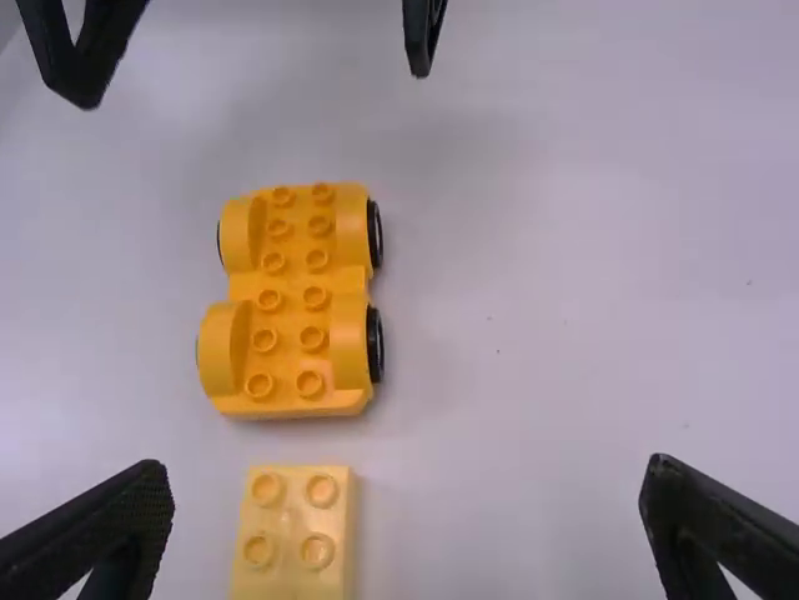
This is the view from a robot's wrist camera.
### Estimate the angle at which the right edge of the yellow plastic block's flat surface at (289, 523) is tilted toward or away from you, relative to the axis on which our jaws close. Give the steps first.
Normal (right, down, forward): [-0.04, -0.51, -0.86]
Line between the fingertips: [1.00, -0.01, -0.01]
Result: 1° toward.

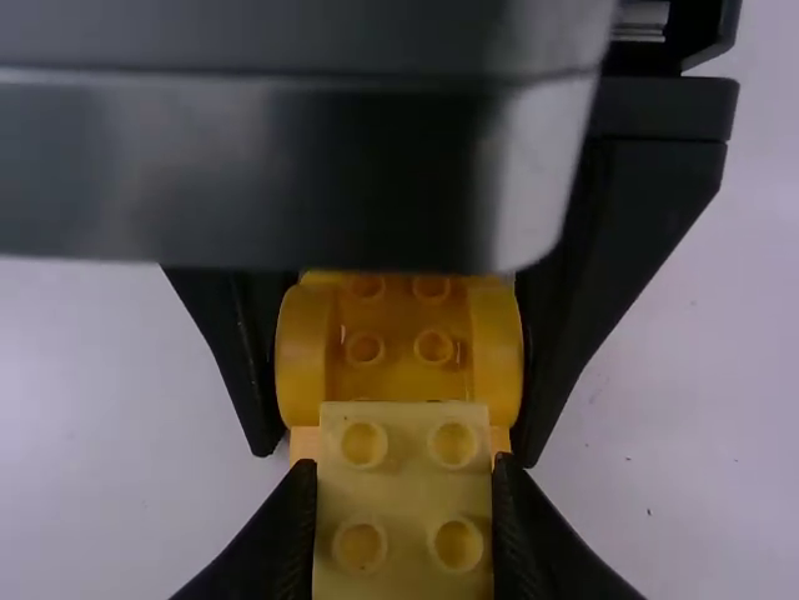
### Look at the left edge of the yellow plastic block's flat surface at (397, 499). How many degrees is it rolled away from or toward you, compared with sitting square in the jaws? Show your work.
Normal (right, down, forward): [0.03, -0.38, -0.93]
Line between the fingertips: [1.00, -0.01, -0.01]
Result: 3° toward.

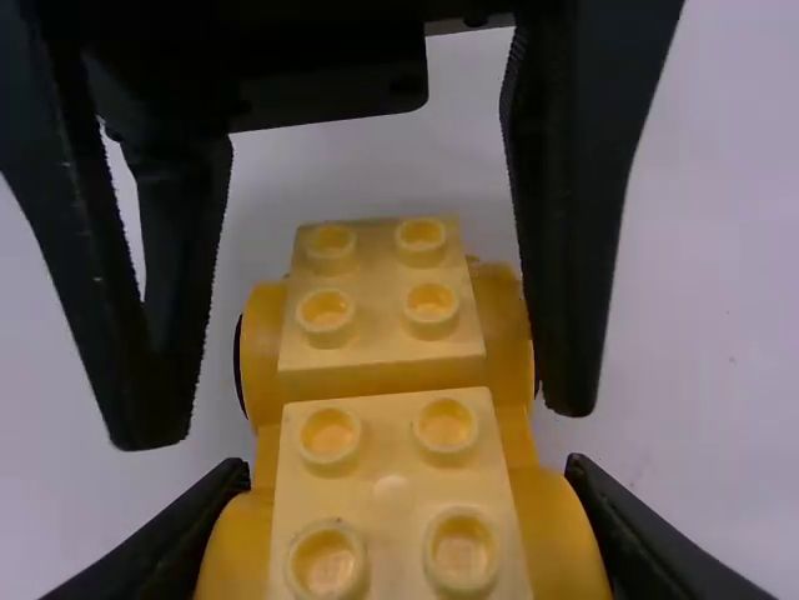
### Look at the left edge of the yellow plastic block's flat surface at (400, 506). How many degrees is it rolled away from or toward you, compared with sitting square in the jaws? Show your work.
Normal (right, down, forward): [-0.10, -0.63, -0.77]
Line between the fingertips: [1.00, -0.01, -0.01]
Result: 5° away.

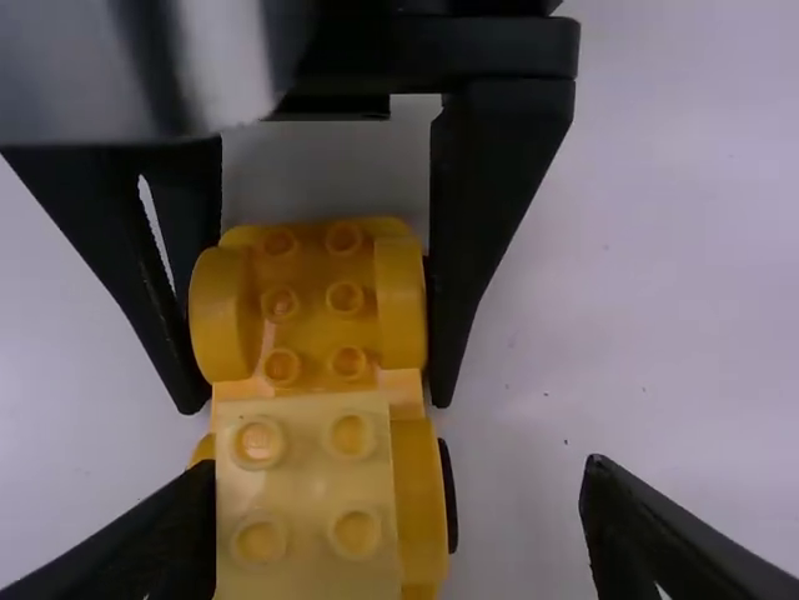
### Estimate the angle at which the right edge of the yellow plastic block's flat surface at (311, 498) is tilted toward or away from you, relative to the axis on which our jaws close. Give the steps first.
Normal (right, down, forward): [0.07, -0.28, -0.96]
Line between the fingertips: [1.00, -0.01, -0.01]
Result: 5° away.

